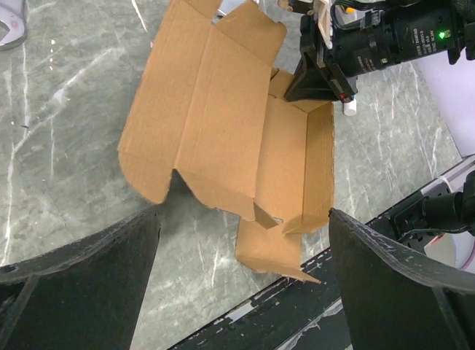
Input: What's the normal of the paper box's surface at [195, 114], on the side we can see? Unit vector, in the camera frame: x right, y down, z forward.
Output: x=0.59, y=-0.20, z=-0.78
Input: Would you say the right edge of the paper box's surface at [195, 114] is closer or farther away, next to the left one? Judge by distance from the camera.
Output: Farther away
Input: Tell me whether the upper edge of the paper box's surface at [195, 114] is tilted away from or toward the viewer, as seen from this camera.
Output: Away from the viewer
